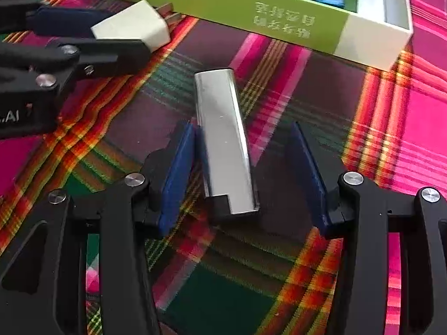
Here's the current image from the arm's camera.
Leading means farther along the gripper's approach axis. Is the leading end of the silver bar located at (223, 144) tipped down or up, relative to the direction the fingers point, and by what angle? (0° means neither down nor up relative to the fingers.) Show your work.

Ends: upper (215, 69); lower (233, 218)
Axis, lower to upper (right, down, forward): x=-0.10, y=-0.96, z=0.27
Fingers: x=0.05, y=-0.61, z=0.79
Result: 37° up

